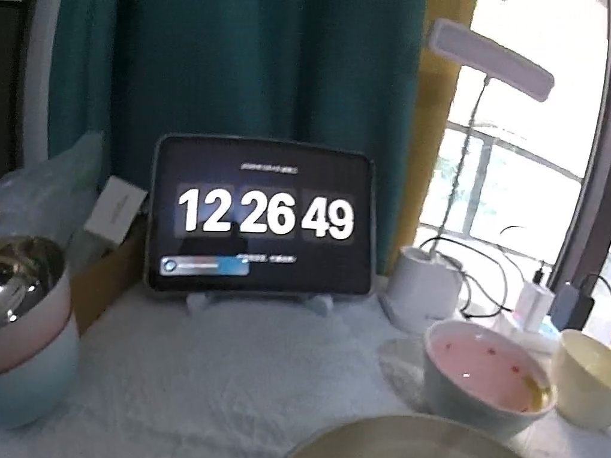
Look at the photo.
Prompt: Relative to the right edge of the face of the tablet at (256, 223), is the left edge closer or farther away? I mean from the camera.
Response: closer

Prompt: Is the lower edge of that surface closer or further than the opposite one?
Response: closer

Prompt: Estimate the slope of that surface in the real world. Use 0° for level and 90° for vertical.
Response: 60 degrees

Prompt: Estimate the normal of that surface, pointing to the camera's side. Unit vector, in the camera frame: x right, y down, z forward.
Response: x=0.29, y=-0.21, z=-0.93

